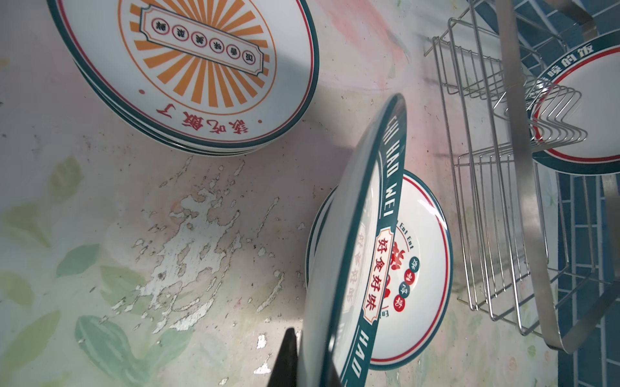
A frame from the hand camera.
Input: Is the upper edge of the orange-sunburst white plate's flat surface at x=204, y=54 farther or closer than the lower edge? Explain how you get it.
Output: Normal (right, down, forward): [0.46, -0.14, -0.88]
Result: Farther
